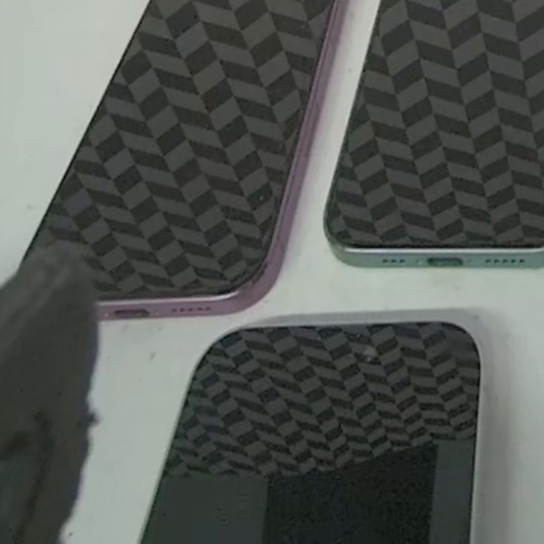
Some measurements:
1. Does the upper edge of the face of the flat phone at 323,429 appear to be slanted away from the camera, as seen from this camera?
Yep.
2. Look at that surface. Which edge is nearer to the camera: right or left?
The right edge.
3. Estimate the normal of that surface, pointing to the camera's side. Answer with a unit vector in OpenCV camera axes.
(-0.29, -0.55, -0.78)
